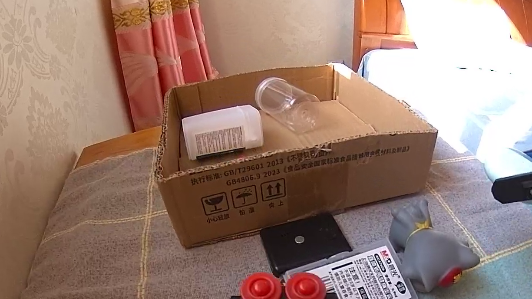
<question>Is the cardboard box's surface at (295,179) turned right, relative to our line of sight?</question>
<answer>yep</answer>
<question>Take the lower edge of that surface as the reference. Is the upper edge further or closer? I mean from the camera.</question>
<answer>closer</answer>
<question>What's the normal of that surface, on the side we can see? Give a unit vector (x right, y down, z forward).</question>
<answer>(0.24, 0.47, -0.85)</answer>
